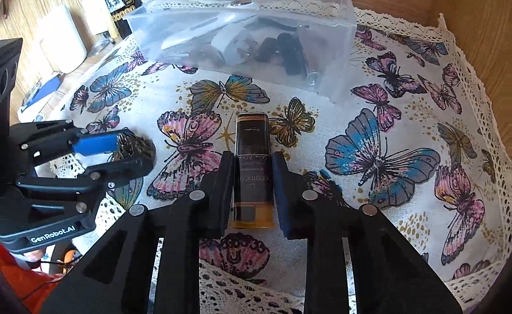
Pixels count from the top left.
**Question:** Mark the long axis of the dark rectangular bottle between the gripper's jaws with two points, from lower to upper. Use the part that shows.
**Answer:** (x=255, y=228) and (x=251, y=113)

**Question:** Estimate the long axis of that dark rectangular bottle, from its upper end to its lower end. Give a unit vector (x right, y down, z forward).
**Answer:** [0.03, 0.93, -0.36]

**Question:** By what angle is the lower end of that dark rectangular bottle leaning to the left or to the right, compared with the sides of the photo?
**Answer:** 2 deg right

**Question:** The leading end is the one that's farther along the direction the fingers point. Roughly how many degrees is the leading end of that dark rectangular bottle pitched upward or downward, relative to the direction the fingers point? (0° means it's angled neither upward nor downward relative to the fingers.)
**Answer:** 40 deg up

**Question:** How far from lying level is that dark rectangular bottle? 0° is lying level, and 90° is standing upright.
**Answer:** 6 deg

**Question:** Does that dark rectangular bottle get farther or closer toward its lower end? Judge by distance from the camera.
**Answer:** closer

